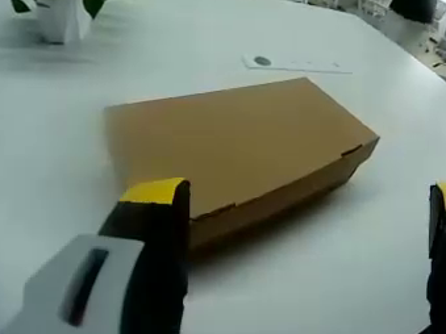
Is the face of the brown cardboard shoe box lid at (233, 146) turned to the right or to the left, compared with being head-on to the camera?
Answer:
right
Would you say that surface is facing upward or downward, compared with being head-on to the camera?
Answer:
up
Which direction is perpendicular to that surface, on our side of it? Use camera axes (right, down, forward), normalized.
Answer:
[0.11, -0.64, -0.76]
